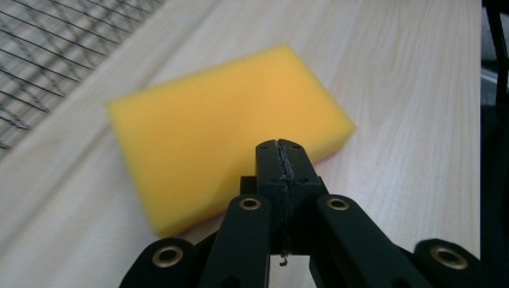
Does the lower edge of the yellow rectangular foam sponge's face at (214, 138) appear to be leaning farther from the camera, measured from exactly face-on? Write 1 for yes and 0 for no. 0
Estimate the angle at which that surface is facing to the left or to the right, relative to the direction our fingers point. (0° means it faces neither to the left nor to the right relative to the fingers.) 8 degrees right
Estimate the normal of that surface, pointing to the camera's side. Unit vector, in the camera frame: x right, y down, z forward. x=0.10, y=-0.44, z=-0.89
